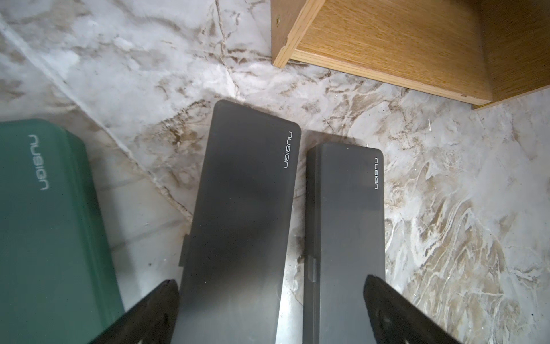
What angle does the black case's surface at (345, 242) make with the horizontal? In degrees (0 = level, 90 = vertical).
1°
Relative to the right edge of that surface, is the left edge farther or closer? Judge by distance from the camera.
closer
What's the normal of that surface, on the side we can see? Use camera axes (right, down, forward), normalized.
[0.33, -0.11, -0.94]
